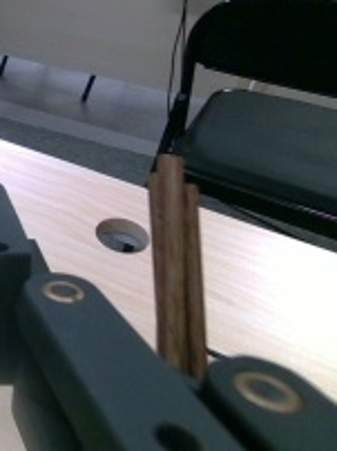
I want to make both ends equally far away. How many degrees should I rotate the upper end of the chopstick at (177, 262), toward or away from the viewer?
turn it 1° toward the viewer
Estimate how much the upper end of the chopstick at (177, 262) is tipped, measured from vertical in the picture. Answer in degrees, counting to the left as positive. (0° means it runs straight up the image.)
4
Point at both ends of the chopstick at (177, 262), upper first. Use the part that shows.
(169, 154) and (184, 377)
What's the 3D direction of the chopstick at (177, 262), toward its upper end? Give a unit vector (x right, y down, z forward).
(-0.04, -1.00, 0.08)
